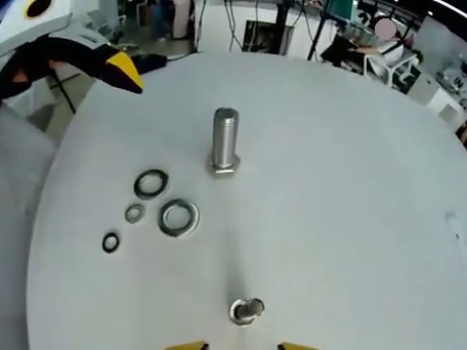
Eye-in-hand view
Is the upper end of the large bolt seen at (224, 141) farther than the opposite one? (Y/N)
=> N
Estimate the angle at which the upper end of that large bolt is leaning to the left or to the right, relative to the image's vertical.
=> right by 2°
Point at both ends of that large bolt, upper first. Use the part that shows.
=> (225, 107) and (223, 174)
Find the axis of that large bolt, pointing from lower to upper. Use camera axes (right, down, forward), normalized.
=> (0.06, -0.65, -0.76)
